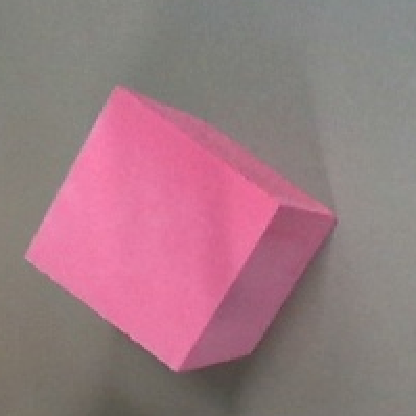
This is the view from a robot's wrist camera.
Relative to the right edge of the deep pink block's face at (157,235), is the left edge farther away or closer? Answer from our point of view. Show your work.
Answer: Normal (right, down, forward): [-0.38, -0.07, -0.92]
Result: Farther away.
